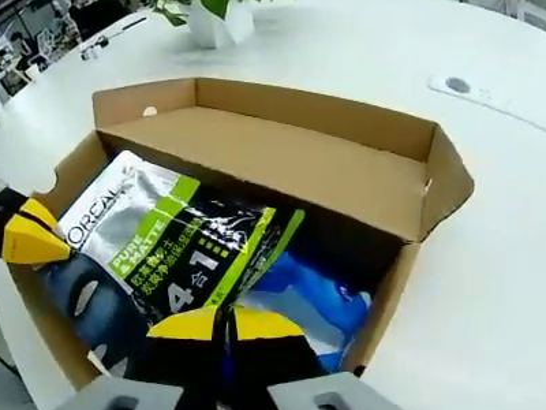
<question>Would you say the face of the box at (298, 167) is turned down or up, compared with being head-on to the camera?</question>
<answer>up</answer>
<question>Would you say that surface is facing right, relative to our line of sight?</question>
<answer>yes</answer>
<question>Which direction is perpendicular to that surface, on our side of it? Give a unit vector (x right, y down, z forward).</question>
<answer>x=0.11, y=-0.87, z=-0.48</answer>
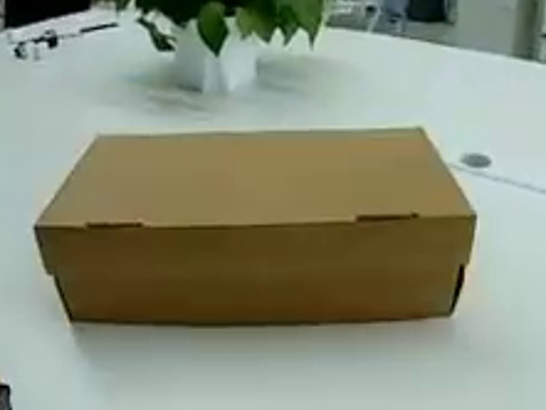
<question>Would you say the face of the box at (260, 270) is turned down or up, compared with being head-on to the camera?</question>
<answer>down</answer>
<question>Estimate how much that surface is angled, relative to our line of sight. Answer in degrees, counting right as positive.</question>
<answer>-2</answer>
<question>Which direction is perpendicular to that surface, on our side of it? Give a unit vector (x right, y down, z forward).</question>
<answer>x=-0.02, y=0.55, z=-0.84</answer>
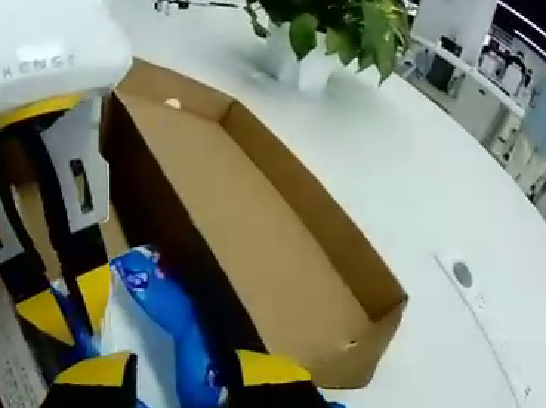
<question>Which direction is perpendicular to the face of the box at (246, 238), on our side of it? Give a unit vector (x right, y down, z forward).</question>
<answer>x=0.62, y=-0.71, z=-0.33</answer>
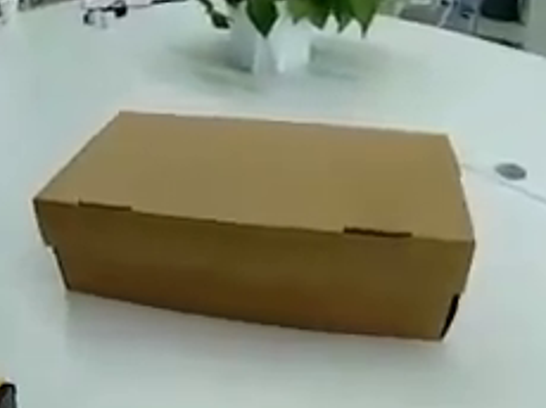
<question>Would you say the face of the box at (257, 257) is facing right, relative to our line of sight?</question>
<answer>no</answer>
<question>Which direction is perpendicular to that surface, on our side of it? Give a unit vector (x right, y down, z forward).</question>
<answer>x=-0.19, y=0.58, z=-0.79</answer>
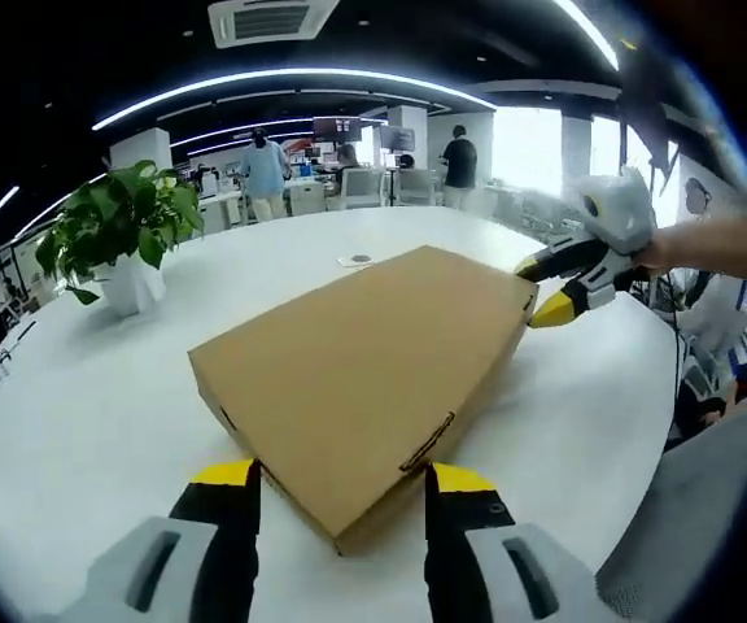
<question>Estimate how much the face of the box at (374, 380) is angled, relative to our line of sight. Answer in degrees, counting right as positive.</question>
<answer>4</answer>
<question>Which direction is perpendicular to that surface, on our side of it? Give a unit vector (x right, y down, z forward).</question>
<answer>x=0.03, y=-0.85, z=-0.53</answer>
